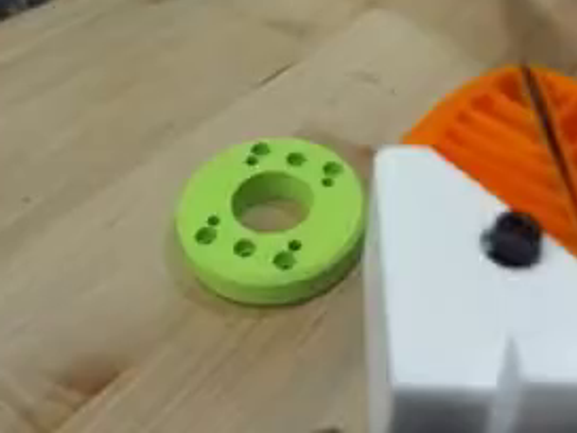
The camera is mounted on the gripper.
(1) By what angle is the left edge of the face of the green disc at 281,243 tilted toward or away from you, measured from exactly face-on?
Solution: away from me by 5 deg
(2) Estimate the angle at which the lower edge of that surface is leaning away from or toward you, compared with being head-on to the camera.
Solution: toward me by 38 deg
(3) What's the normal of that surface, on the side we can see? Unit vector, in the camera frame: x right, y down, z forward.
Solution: (-0.06, -0.64, -0.77)
